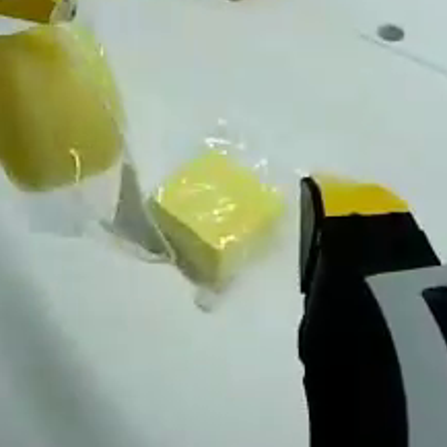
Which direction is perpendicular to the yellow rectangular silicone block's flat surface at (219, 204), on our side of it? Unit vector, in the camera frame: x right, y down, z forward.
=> [0.00, -0.56, -0.83]
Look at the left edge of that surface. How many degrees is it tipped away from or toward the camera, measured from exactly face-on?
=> away by 1 degree
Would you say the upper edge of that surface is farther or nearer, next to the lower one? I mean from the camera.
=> farther
